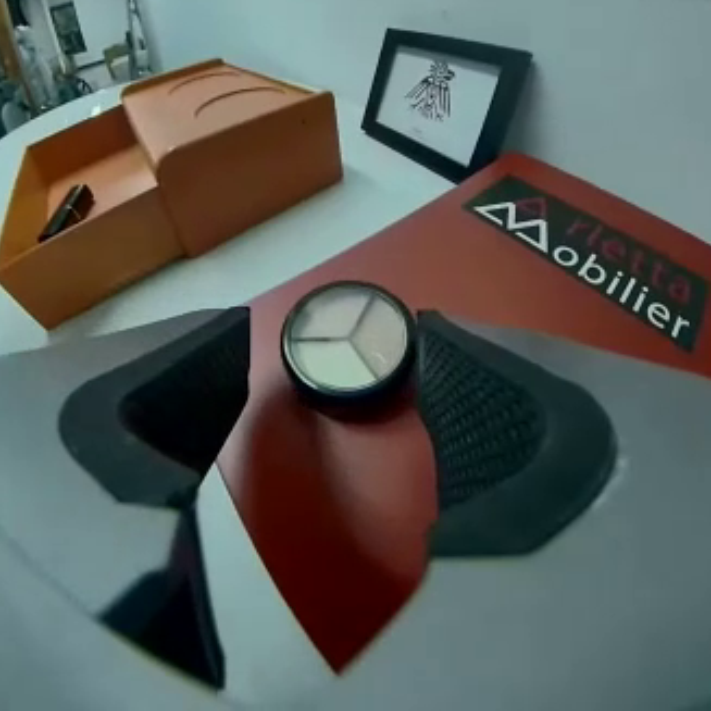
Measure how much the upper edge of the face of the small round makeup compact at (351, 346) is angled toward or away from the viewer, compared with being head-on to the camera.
26 deg away
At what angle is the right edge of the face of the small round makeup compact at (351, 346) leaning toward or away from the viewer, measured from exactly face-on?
1 deg toward
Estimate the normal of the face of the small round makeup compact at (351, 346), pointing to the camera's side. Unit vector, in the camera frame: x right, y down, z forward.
[-0.01, -0.41, -0.91]
